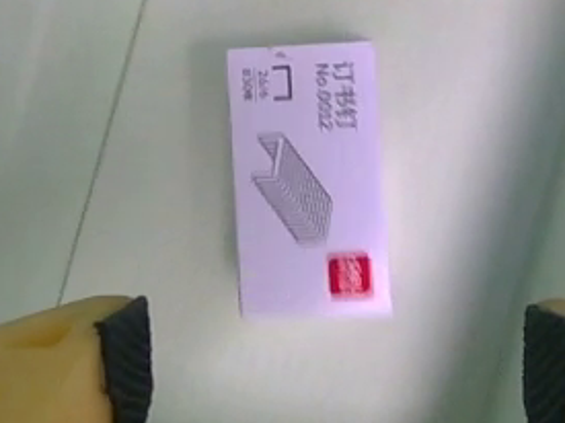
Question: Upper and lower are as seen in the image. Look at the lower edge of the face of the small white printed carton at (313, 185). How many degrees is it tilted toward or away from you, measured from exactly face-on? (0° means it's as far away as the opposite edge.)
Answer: 7 deg away

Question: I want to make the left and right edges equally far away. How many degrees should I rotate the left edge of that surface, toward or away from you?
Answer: turn it 5 deg toward me

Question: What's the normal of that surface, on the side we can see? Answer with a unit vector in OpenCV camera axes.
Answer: (-0.13, 0.16, -0.98)

